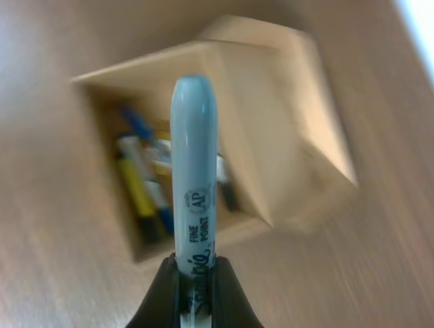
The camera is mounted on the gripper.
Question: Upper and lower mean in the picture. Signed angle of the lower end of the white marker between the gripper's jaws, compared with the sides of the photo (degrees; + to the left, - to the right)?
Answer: 0

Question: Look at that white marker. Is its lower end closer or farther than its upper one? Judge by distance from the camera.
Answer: Farther.

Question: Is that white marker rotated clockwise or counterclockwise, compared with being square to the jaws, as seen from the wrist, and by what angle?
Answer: Counterclockwise by 1°.

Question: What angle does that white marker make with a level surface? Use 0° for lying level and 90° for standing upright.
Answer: 20°.

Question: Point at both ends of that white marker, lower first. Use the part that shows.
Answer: x=196, y=326 and x=194, y=75

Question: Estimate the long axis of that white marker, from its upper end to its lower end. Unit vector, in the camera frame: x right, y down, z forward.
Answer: x=-0.01, y=0.95, z=0.30

